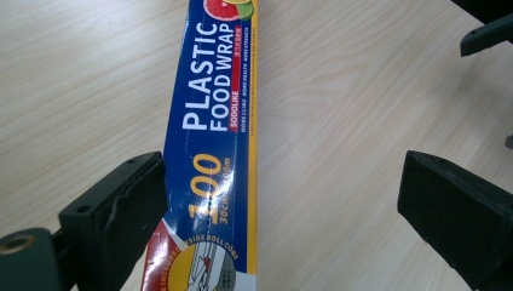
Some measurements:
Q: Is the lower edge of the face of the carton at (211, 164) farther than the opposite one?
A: no
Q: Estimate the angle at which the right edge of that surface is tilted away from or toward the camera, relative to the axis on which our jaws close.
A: 8° away from the camera
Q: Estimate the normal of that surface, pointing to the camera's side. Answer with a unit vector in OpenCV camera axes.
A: (0.13, -0.42, -0.90)
